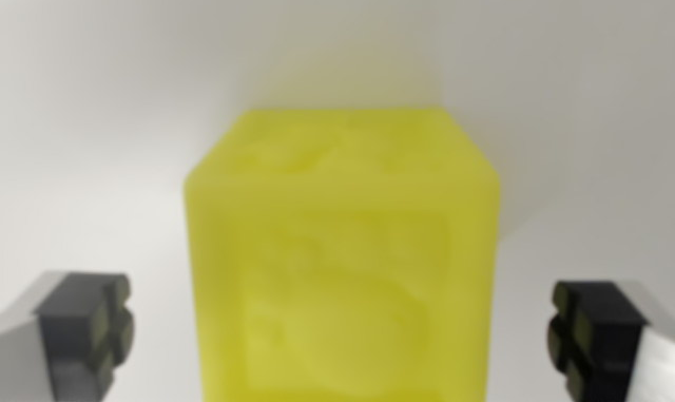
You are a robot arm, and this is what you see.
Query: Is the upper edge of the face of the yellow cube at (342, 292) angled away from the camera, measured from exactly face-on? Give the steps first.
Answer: Normal (right, down, forward): (0.01, 0.37, -0.93)
Result: no
